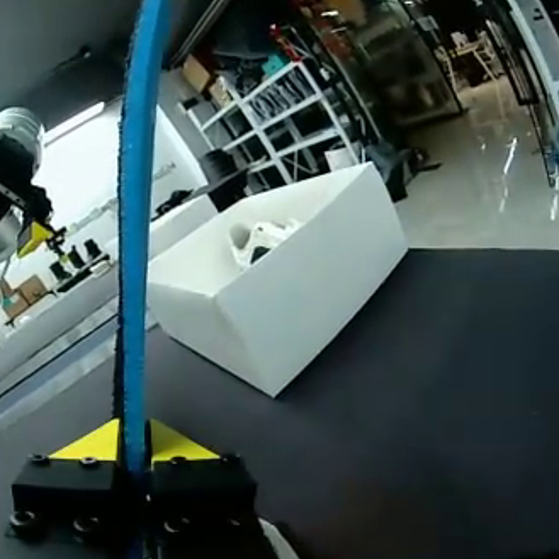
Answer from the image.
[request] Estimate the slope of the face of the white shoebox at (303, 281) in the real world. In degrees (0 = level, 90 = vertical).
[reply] 87 degrees
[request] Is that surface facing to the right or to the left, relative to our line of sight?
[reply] right
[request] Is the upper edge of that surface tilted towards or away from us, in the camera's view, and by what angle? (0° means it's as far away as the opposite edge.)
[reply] 8 degrees towards
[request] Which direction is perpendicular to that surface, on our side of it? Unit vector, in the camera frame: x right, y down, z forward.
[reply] x=0.62, y=0.09, z=-0.78
